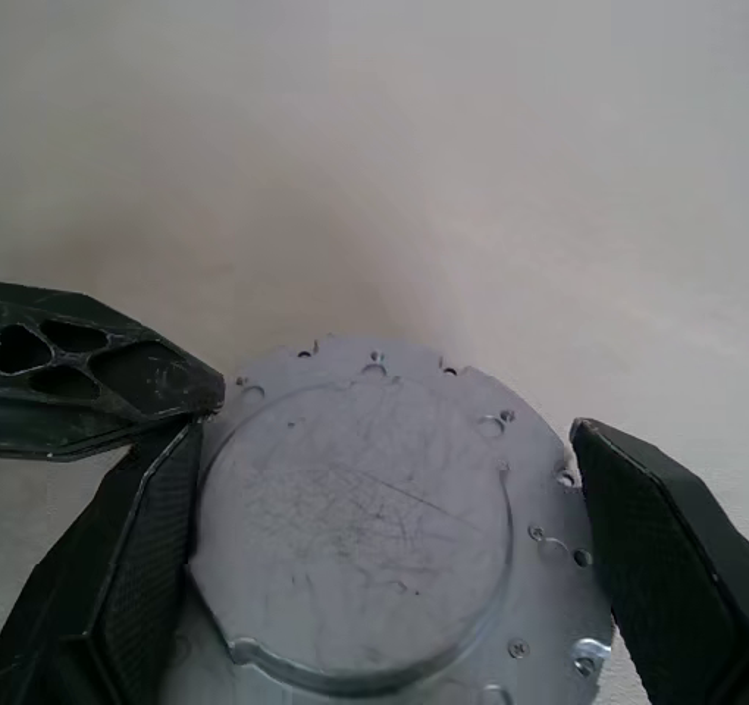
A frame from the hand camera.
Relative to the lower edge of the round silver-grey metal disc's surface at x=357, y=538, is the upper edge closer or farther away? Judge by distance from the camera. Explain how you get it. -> Normal (right, down, forward): [0.06, -0.66, -0.75]
Result: farther away
